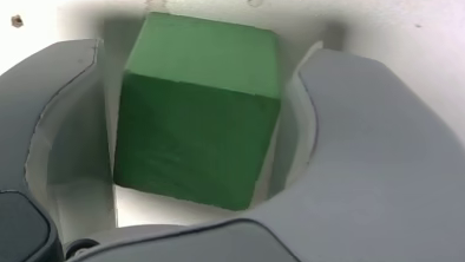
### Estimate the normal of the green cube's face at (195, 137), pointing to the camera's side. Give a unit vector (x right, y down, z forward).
x=-0.01, y=0.48, z=-0.88

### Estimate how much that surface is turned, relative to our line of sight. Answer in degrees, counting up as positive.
-30

